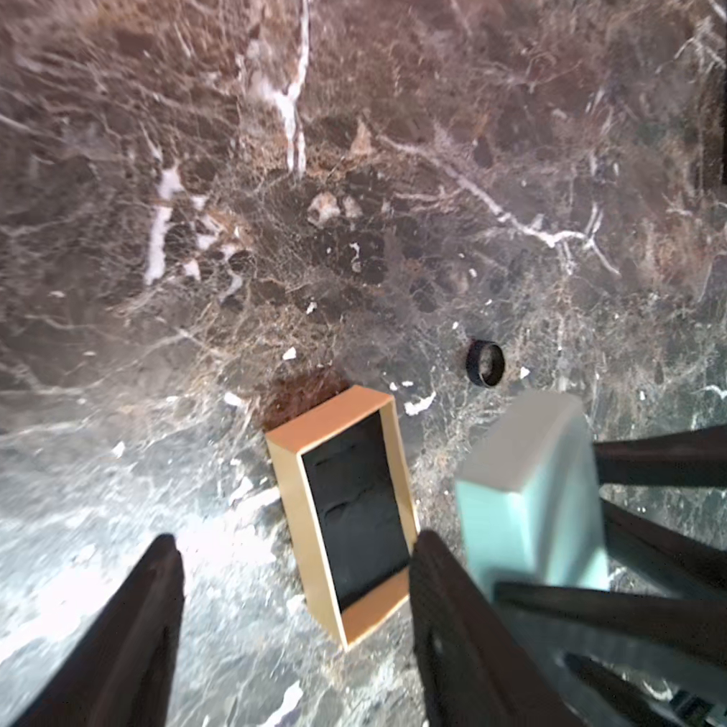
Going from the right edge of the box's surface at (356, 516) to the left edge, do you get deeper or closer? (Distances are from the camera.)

closer

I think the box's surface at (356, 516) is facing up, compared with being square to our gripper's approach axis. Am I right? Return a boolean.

true

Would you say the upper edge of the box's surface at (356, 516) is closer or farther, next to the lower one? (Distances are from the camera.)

closer

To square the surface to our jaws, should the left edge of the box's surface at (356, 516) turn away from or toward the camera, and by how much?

turn it 30° away from the camera

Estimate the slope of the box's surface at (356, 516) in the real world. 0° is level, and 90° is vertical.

2°

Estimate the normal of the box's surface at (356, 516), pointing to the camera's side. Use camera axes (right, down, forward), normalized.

[0.62, 0.11, -0.78]

